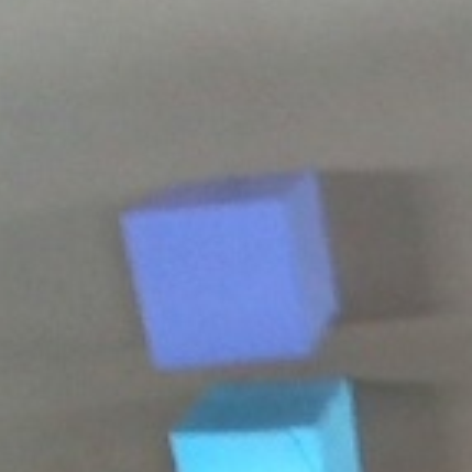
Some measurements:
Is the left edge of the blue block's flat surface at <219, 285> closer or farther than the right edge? Farther.
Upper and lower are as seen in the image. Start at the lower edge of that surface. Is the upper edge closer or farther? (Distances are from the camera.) Closer.
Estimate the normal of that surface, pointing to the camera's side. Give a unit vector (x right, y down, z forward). [-0.27, 0.26, -0.93]
